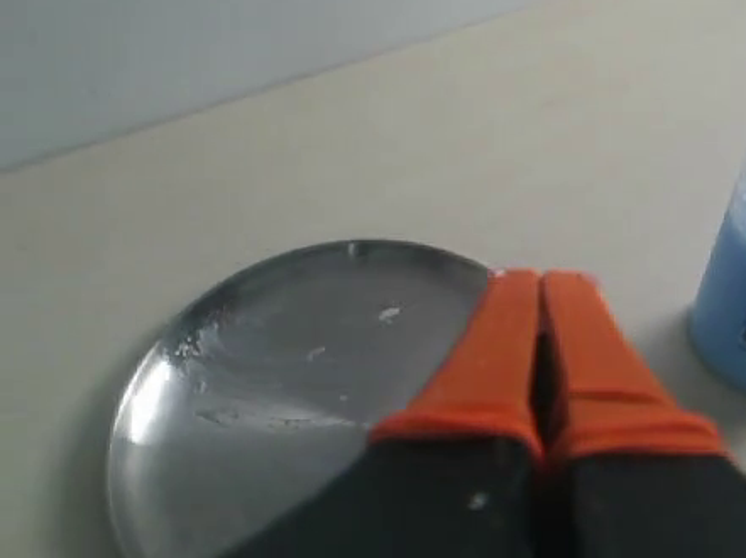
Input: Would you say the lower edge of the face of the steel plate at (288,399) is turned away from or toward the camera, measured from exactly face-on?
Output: Toward.
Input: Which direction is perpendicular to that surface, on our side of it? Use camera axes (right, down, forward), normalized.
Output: (0.00, -0.63, -0.78)
